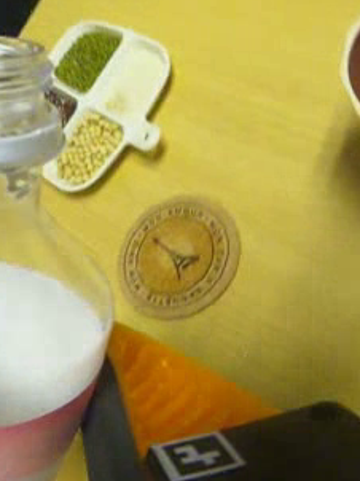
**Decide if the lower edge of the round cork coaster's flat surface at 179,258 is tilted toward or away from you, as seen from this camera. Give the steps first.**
Normal (right, down, forward): x=-0.49, y=-0.31, z=-0.81
Result: Toward.

